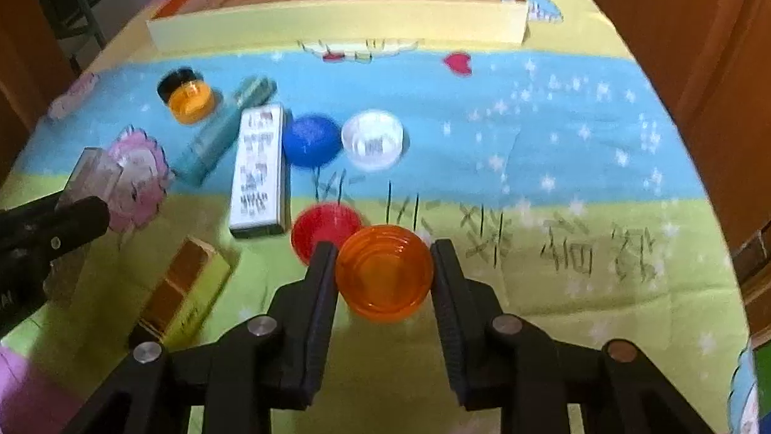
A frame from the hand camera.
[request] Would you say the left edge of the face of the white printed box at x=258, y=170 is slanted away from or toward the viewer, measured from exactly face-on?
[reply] Away.
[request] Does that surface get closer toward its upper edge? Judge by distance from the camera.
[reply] No.
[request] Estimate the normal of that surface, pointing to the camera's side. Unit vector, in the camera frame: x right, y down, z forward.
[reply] x=-0.07, y=-0.50, z=-0.86
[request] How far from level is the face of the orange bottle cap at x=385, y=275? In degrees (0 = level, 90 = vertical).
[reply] 19 degrees.
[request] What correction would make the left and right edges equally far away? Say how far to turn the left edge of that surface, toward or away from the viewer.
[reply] Turn it 6 degrees toward the viewer.
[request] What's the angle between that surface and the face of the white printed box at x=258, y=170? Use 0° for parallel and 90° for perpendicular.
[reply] 18 degrees.
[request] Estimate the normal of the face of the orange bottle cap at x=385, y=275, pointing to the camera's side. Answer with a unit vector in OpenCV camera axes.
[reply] x=-0.10, y=-0.22, z=-0.97
